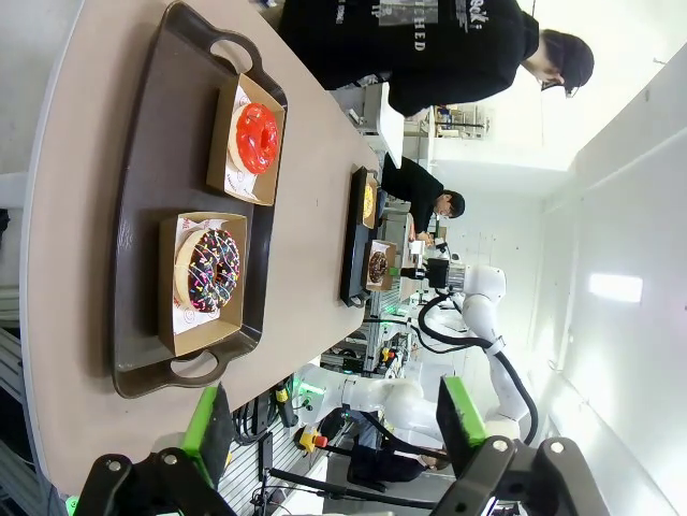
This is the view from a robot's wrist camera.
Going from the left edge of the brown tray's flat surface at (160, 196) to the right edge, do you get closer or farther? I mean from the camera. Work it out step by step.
Normal (right, down, forward): x=0.95, y=0.10, z=-0.30
Result: Farther
